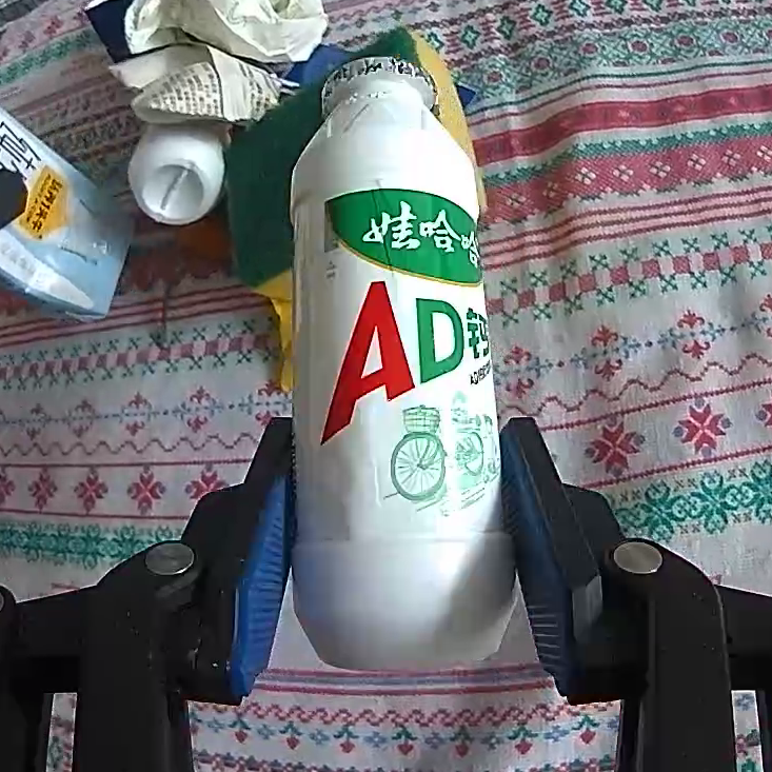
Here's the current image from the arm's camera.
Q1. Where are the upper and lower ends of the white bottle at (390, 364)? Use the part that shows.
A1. (376, 58) and (407, 669)

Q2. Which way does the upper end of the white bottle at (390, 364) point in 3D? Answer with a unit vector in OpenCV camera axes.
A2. x=-0.05, y=-0.98, z=0.21

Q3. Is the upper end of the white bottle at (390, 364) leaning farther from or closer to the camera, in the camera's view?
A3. farther from the camera

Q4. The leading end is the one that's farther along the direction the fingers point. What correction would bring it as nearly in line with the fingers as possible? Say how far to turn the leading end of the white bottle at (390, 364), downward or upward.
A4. turn it 53 deg downward

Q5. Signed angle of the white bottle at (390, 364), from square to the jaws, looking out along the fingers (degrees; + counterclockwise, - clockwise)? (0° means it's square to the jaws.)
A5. 4

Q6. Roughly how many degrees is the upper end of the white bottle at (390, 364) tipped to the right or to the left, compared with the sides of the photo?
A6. 3 deg to the left

